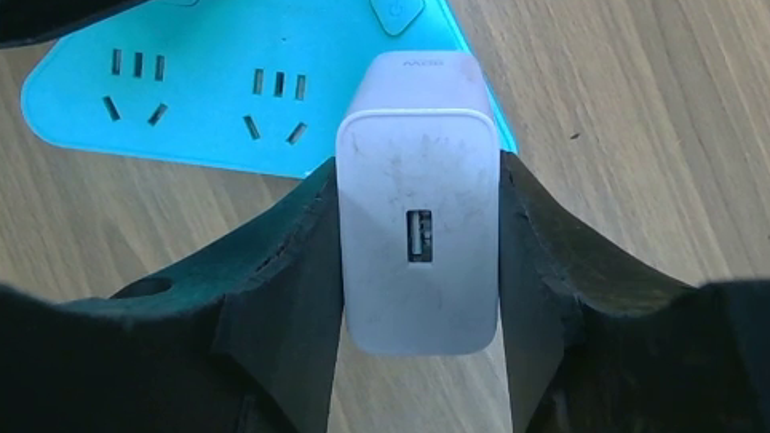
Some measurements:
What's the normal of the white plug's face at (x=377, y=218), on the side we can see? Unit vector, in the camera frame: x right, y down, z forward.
[-0.06, 0.33, -0.94]

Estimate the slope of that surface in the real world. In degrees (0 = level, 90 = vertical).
11°.

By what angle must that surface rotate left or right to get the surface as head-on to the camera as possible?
Turn it 4° right.

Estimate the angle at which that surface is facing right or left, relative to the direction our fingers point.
3° right.

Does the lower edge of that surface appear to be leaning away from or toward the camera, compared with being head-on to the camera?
Away from the camera.

